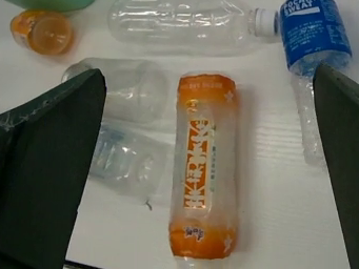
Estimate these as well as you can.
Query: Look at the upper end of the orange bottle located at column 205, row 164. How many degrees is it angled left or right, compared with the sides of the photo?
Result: right by 2 degrees
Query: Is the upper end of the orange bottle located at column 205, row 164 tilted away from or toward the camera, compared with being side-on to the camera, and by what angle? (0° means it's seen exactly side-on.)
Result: away by 3 degrees
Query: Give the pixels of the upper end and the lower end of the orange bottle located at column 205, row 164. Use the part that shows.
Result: column 208, row 73 and column 201, row 267
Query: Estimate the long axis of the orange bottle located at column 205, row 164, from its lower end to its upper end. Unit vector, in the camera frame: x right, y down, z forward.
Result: [0.05, -0.99, 0.12]
